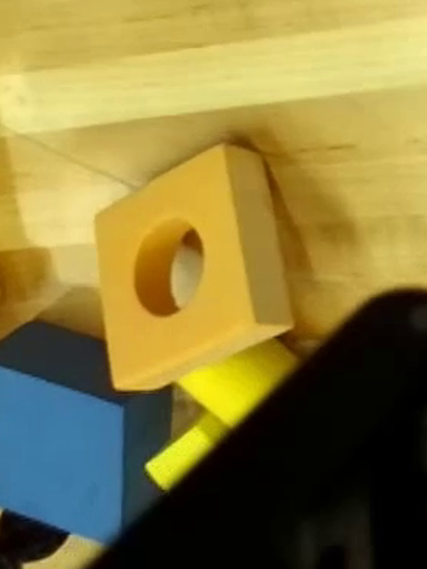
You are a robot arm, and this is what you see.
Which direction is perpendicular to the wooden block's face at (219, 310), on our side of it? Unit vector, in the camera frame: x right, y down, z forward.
x=-0.73, y=-0.10, z=-0.68
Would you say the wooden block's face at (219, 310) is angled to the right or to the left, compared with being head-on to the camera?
Left.
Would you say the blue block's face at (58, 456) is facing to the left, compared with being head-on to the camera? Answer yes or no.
Yes.
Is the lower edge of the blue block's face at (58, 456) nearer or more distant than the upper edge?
More distant.
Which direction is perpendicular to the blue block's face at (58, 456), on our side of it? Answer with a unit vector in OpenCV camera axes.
x=-0.51, y=0.41, z=-0.75
